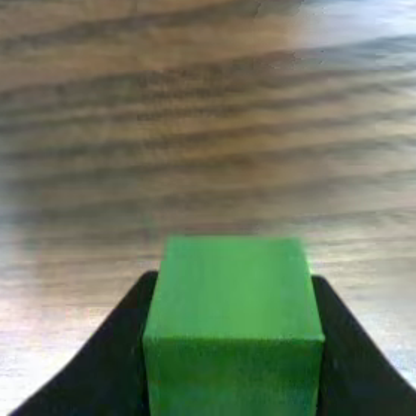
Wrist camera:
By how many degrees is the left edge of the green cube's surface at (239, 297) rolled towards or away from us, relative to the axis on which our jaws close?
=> 1° towards us
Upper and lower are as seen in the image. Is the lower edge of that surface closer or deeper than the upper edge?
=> closer
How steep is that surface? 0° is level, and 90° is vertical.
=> 83°
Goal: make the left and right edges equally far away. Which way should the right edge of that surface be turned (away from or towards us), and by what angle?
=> turn it 3° towards us
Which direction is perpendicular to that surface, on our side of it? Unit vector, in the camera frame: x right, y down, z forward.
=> [0.00, -0.82, -0.57]
